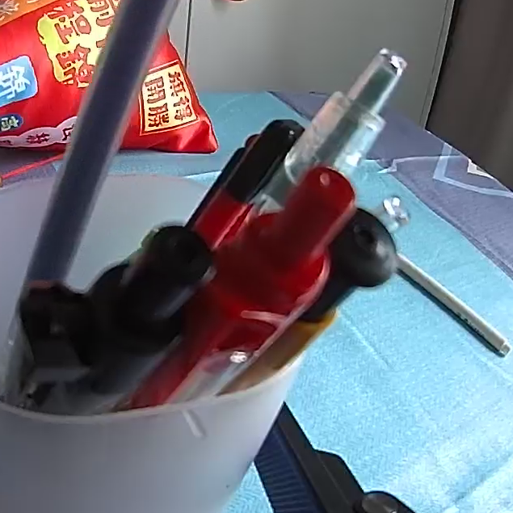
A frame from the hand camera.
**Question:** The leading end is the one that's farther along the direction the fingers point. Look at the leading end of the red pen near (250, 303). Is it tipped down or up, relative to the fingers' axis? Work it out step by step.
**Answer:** Ends: lower (144, 420); upper (349, 181)
Axis, upper to lower (right, down, forward): (-0.54, 0.67, 0.51)
Fingers: (-0.27, -0.22, 0.94)
Result: down

